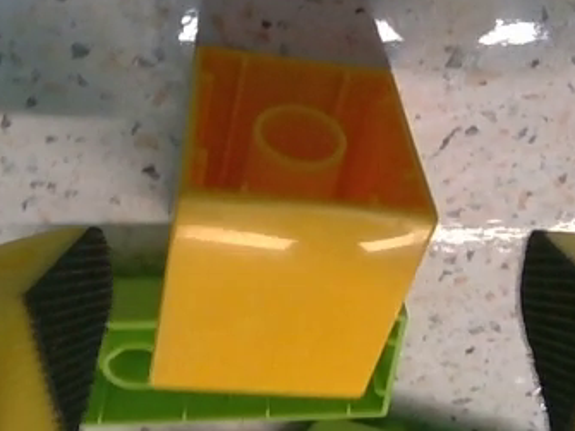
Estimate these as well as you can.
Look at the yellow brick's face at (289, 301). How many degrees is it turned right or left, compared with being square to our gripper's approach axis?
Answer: right by 4°
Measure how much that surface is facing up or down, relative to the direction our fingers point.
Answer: down by 3°
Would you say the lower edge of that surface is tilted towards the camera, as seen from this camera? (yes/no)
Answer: no
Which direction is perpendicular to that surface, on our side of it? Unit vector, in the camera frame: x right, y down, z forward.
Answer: x=0.03, y=0.73, z=-0.69
